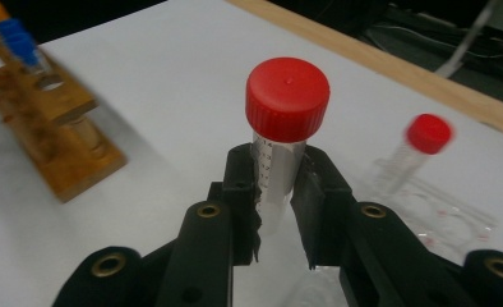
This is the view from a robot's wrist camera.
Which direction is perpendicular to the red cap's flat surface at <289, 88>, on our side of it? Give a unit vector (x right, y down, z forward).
x=0.02, y=-0.48, z=-0.88
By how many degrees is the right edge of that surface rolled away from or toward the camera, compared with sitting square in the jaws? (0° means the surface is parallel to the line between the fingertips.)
0 degrees
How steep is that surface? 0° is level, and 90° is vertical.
10 degrees
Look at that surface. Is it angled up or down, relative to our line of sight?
up
